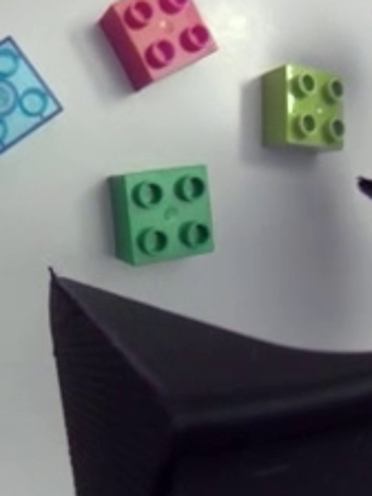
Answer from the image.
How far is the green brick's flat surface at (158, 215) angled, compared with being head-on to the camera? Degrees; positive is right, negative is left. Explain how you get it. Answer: Normal (right, down, forward): x=0.42, y=0.10, z=-0.90
Result: 22
